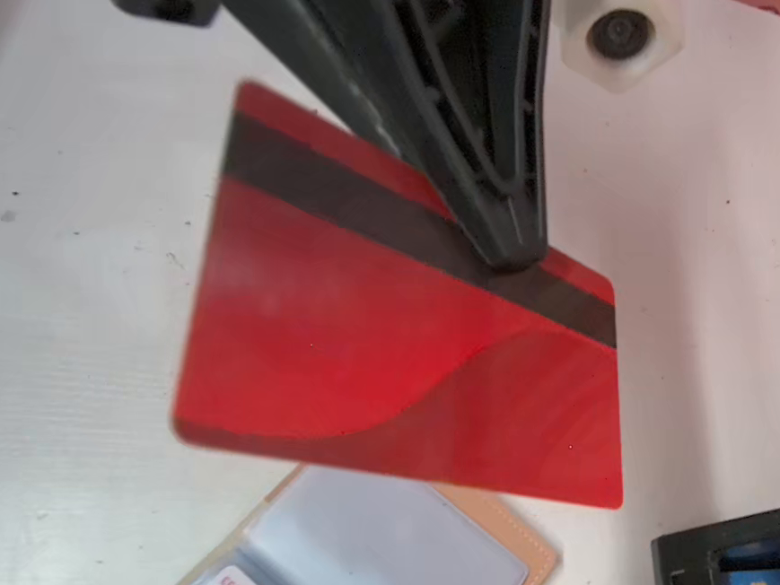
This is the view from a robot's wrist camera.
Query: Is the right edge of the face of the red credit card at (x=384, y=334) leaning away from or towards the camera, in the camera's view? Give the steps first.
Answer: Normal (right, down, forward): [0.49, -0.38, -0.79]
Result: away
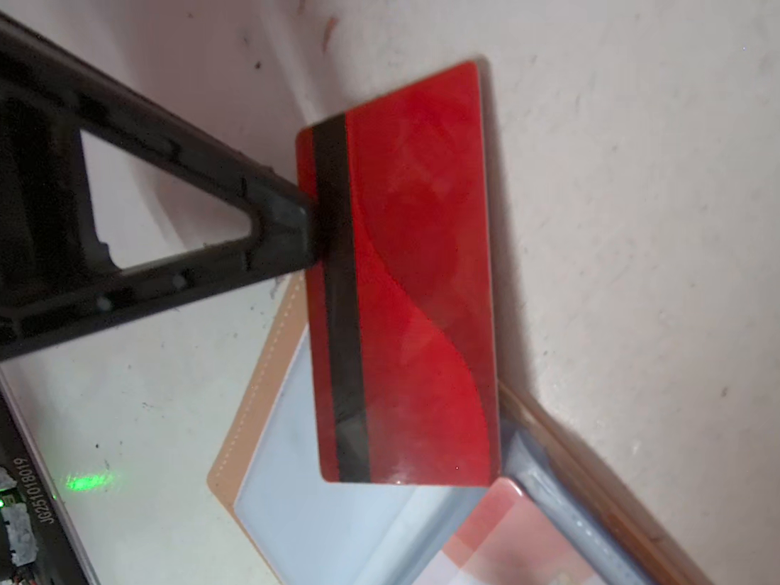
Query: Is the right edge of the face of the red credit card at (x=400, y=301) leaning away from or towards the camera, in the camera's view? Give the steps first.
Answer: Normal (right, down, forward): [-0.64, -0.09, -0.76]
Result: towards
